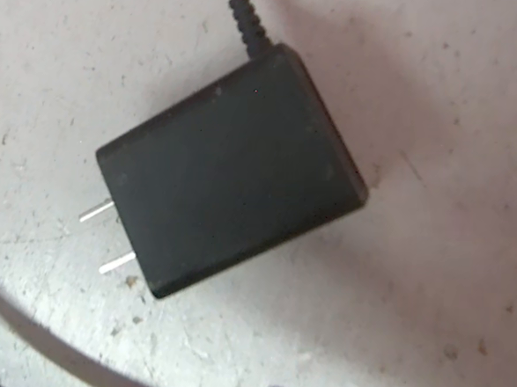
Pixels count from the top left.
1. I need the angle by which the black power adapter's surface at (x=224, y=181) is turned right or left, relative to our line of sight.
13 deg left
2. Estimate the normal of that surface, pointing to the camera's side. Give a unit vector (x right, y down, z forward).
[-0.17, 0.10, -0.98]
